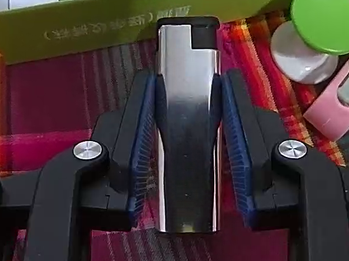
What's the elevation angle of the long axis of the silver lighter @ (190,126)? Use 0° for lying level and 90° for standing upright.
15°
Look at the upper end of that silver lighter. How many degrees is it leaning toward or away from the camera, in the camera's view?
away by 3°
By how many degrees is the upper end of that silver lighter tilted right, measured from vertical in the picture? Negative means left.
-1
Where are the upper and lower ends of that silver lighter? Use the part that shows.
(188,17) and (191,233)
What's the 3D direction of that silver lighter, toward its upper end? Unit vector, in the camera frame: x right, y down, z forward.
(-0.01, -1.00, 0.03)
